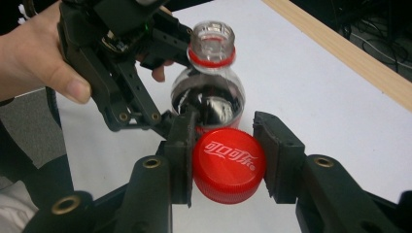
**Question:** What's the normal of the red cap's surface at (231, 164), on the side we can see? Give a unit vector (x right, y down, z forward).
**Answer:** x=0.07, y=-0.61, z=-0.79

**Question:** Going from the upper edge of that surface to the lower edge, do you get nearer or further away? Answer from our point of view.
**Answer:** Nearer.

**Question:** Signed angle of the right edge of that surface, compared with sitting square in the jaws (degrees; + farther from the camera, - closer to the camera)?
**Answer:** 3

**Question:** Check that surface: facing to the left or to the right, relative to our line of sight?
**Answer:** Right.

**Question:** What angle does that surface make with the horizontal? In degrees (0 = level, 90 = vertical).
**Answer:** 4 degrees.

